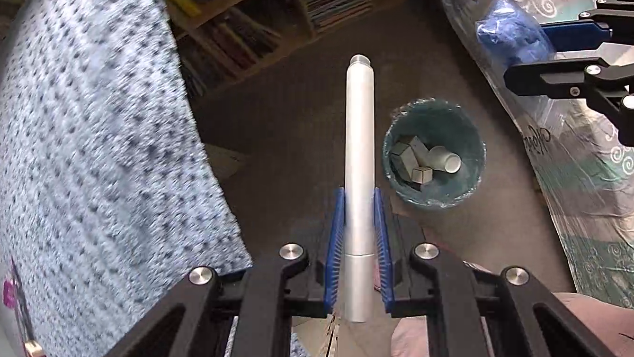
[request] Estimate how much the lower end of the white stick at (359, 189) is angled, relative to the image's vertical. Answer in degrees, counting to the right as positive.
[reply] -1
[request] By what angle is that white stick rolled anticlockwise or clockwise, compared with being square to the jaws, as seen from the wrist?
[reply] 1° clockwise.
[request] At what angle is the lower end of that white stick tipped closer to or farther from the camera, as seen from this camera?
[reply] 7° closer.
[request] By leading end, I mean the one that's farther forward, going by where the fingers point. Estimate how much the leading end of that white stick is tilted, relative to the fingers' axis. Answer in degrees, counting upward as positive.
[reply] 57
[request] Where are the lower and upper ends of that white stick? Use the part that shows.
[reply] (356, 321) and (362, 54)
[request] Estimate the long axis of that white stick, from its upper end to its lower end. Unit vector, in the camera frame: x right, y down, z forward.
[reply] [-0.05, 0.99, -0.13]
